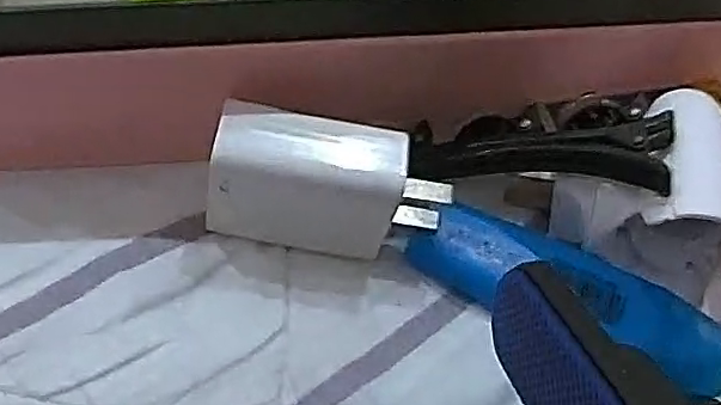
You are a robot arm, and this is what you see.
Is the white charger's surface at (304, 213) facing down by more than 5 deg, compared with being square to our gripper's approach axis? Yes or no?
Yes
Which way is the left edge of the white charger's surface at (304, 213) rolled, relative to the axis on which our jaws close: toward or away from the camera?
Away
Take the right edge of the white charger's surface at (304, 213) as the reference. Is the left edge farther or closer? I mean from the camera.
Farther
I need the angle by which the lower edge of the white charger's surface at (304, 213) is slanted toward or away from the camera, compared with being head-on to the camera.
Away by 53 deg
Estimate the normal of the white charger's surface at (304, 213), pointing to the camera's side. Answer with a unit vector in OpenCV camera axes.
(-0.11, 0.78, -0.61)
